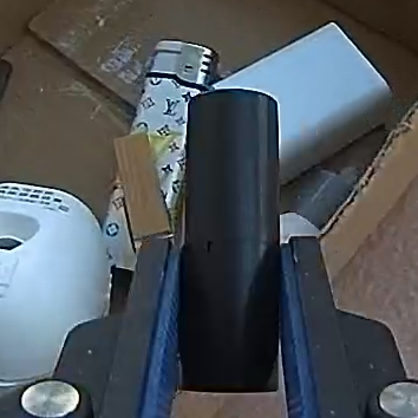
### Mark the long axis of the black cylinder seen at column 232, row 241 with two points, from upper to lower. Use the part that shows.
column 241, row 89 and column 222, row 392

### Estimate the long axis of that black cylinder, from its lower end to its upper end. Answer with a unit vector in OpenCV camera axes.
(0.07, -0.94, 0.33)

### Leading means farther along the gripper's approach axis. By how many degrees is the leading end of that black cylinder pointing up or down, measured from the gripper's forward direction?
45° up

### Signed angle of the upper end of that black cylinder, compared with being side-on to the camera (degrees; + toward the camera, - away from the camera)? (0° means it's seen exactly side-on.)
-18

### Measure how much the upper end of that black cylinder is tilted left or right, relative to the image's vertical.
4° right

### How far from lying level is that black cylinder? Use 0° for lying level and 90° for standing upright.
2°

